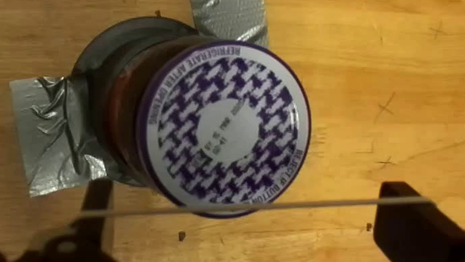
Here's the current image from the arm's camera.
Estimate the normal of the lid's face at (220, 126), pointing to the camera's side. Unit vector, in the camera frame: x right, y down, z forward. [0.35, 0.16, -0.92]
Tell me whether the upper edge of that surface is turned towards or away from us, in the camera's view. towards us
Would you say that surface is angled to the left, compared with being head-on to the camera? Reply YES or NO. NO
